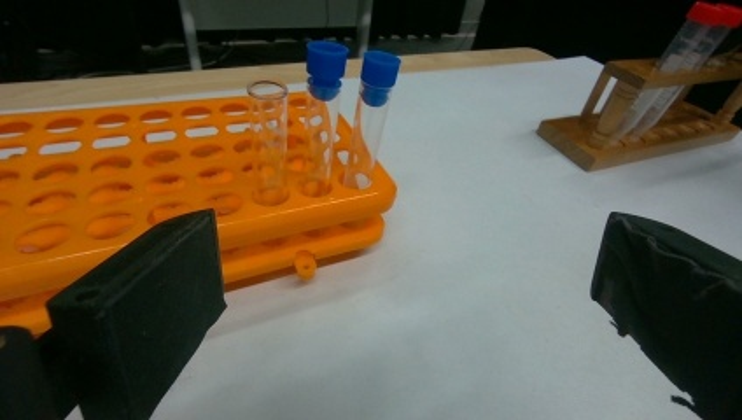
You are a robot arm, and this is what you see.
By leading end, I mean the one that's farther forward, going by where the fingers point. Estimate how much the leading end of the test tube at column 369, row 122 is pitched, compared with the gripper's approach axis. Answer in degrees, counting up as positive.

-64

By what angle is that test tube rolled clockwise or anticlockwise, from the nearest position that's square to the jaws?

Clockwise by 11 deg

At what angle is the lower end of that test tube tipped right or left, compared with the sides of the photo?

Left by 11 deg

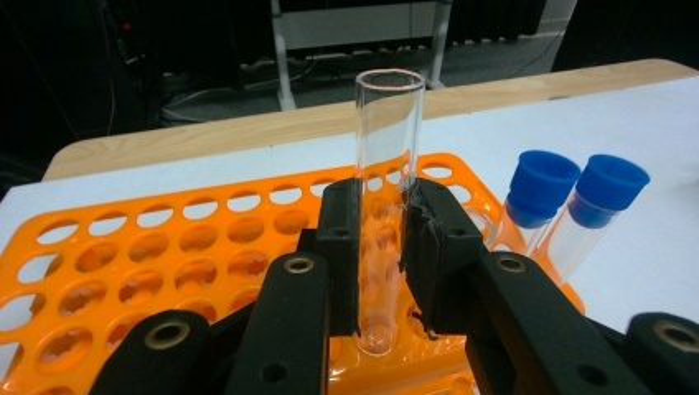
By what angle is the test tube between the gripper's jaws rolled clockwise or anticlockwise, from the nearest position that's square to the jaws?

Clockwise by 1 deg

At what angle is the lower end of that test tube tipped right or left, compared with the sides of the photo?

Left by 4 deg

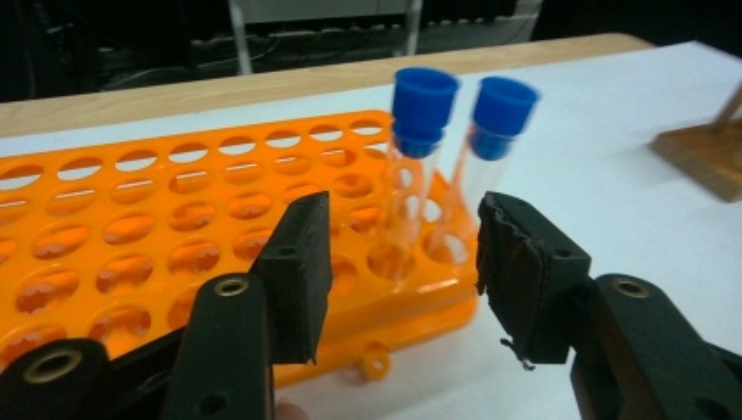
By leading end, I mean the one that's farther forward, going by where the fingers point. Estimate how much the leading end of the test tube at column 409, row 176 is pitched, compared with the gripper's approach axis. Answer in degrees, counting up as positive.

-60

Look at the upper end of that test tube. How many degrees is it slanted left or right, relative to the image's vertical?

Right by 7 deg

